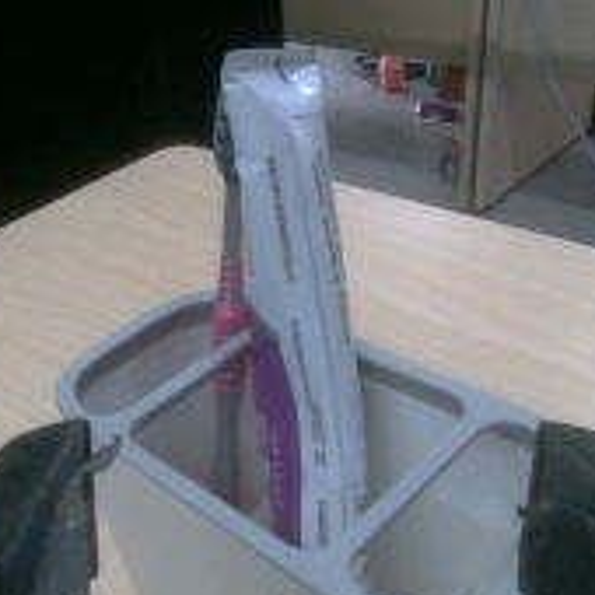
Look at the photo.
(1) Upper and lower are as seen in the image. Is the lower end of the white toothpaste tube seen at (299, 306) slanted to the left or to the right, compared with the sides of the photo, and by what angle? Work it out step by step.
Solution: Ends: lower (329, 545); upper (266, 47)
Result: 7 deg right
